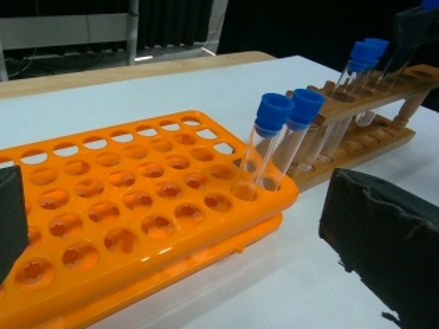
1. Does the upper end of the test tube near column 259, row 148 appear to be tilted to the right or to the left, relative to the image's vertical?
to the right
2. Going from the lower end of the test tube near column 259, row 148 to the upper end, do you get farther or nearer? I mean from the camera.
nearer
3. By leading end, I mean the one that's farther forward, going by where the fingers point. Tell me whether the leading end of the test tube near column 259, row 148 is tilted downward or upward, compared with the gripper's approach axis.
downward
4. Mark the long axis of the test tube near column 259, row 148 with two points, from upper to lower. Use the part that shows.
column 281, row 94 and column 239, row 198
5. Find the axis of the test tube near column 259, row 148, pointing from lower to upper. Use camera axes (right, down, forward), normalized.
[0.20, -0.71, -0.68]
